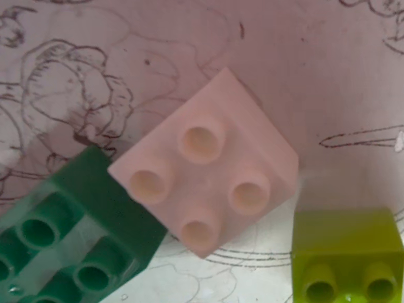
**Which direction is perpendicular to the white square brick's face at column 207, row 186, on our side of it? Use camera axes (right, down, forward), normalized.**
(-0.26, 0.42, -0.87)

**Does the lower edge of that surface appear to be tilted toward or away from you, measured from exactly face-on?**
Away from me

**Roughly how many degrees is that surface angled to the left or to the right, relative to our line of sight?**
To the left by 16 deg

